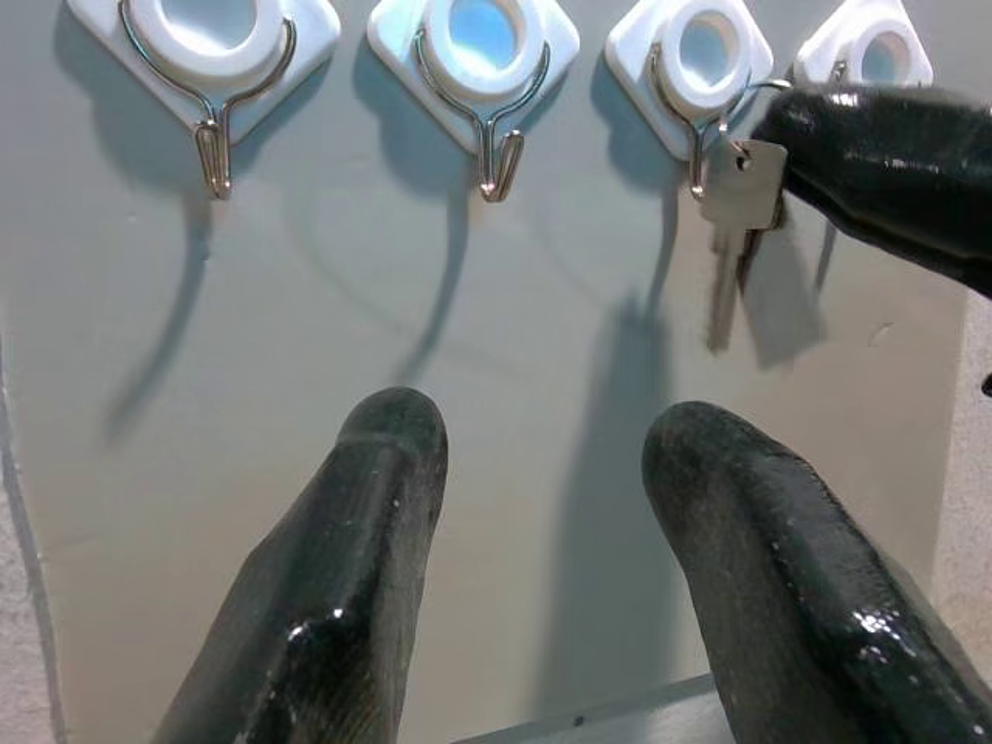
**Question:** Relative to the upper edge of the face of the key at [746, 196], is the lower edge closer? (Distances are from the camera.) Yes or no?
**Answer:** No

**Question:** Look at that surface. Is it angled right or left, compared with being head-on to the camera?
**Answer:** Left

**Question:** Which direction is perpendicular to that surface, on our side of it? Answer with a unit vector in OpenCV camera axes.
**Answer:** [-0.91, 0.35, -0.20]

